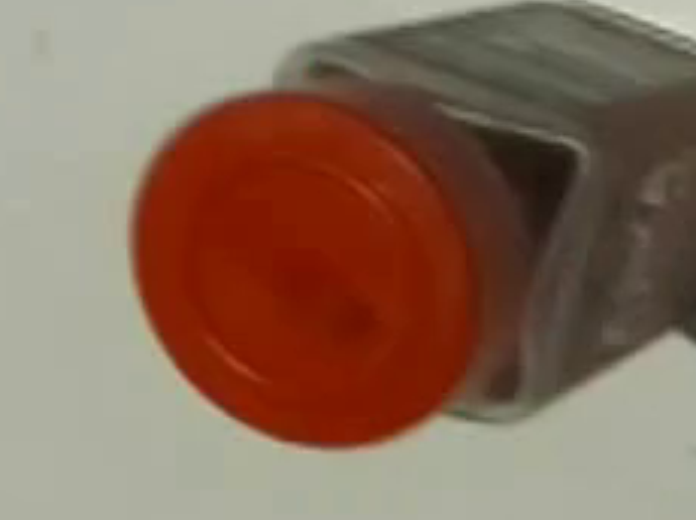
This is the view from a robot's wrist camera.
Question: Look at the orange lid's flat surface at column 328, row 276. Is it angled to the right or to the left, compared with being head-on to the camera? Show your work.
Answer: Normal (right, down, forward): x=-0.48, y=0.18, z=-0.86
Result: to the left

